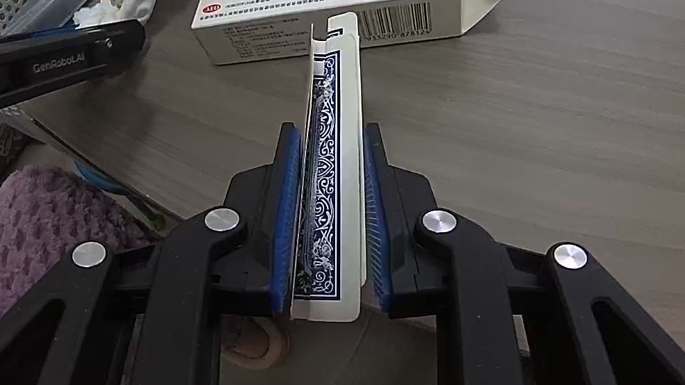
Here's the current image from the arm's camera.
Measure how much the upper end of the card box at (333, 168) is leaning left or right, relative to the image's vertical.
1° right.
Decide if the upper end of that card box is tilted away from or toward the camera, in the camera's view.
Away.
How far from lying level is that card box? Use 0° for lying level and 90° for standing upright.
5°.
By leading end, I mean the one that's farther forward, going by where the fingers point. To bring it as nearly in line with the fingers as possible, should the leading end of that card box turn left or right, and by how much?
Turn it 2° left.
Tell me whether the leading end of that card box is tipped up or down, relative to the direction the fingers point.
Up.
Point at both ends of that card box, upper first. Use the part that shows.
(336, 11) and (330, 322)
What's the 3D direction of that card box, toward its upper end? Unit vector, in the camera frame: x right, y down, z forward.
x=0.01, y=-0.90, z=0.44
